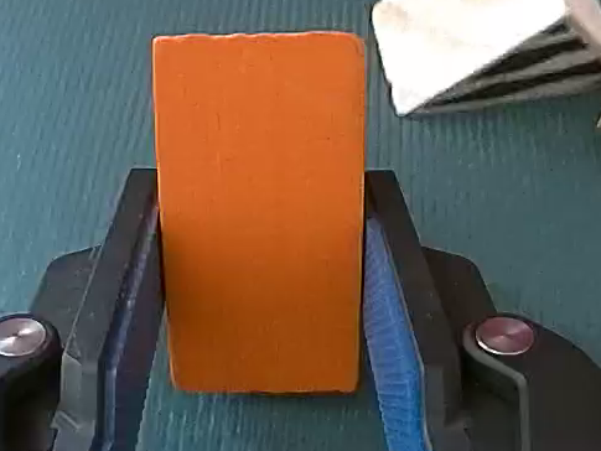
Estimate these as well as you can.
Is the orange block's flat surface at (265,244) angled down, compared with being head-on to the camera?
Yes.

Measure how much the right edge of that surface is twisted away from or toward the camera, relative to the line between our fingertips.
1 degree toward.

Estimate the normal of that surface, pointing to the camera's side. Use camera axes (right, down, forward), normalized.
[0.04, 0.41, -0.91]

